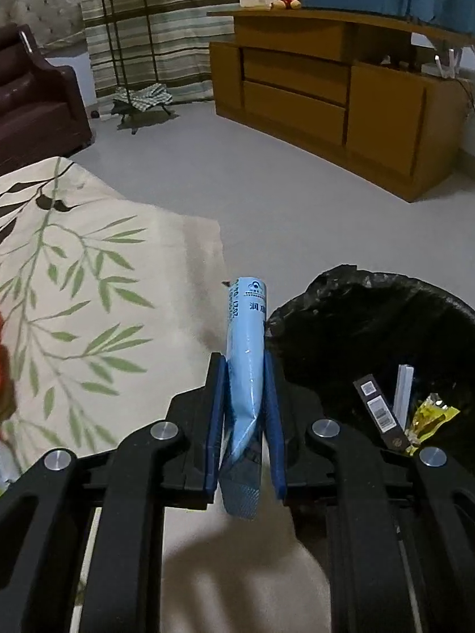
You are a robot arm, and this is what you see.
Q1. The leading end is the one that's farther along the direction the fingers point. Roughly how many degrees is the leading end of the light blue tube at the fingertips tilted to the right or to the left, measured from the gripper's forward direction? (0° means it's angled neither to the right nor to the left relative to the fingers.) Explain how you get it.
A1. Ends: upper 246,277; lower 241,518
Axis, lower to upper (right, down, forward): x=0.03, y=-0.84, z=0.54
Fingers: x=0.01, y=-0.37, z=0.93
Result: right by 2°

